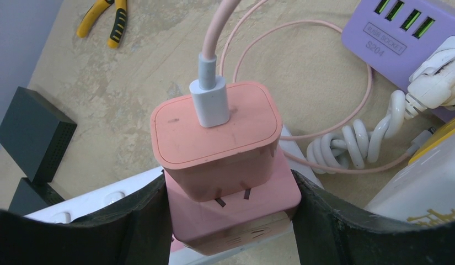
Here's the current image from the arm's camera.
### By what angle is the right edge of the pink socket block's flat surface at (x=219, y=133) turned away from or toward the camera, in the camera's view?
Toward by 8°

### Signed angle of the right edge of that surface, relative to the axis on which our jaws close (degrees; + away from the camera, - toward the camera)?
-3

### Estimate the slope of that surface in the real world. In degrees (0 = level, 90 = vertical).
27°

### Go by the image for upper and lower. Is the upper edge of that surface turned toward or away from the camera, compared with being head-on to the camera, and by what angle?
Away by 29°

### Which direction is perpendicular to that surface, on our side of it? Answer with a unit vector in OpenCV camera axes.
[-0.09, -0.48, -0.87]

